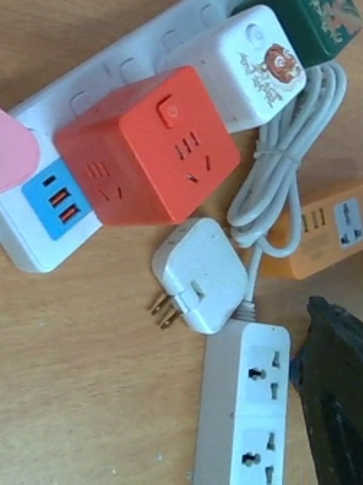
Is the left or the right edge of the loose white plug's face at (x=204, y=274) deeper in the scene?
the right edge
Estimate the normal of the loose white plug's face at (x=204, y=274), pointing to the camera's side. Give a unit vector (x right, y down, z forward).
[0.65, -0.01, -0.76]
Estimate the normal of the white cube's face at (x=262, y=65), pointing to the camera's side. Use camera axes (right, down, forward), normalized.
[0.64, -0.02, -0.77]
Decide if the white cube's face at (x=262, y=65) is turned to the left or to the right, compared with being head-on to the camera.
right
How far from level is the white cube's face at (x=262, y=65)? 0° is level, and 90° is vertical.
2 degrees
